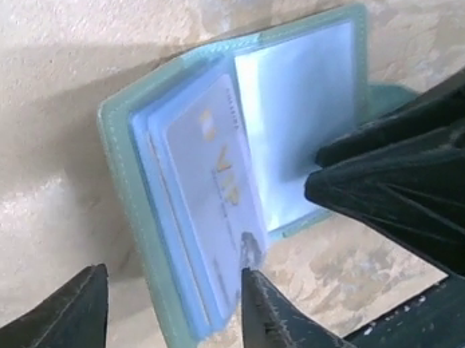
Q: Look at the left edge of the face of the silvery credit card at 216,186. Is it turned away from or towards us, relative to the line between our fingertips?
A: towards us
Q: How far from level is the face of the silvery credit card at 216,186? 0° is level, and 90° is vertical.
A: 38°
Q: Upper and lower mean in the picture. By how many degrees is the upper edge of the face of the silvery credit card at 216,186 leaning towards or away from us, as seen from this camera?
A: away from us by 2°
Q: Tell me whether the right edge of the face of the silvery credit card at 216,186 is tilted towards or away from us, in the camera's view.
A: away from us
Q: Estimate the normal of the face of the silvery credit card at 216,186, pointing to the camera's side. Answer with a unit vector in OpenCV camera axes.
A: (0.92, -0.03, -0.40)
